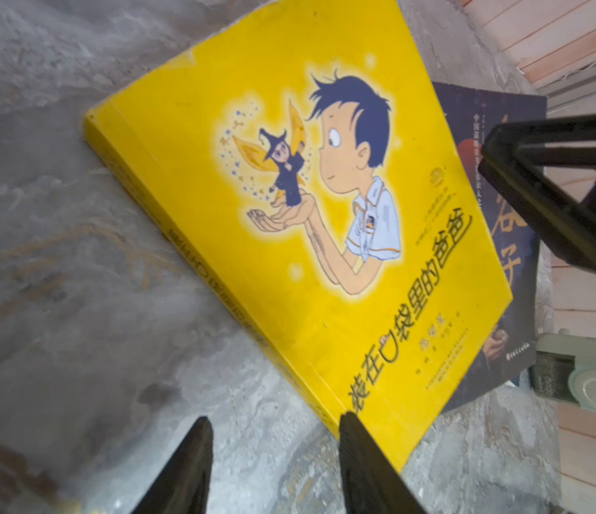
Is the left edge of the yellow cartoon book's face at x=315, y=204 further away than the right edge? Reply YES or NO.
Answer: NO
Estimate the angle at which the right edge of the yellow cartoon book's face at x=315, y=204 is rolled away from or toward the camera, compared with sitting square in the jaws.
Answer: 28° away from the camera.
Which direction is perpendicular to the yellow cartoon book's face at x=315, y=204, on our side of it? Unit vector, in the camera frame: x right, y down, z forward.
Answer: x=0.53, y=0.07, z=-0.85
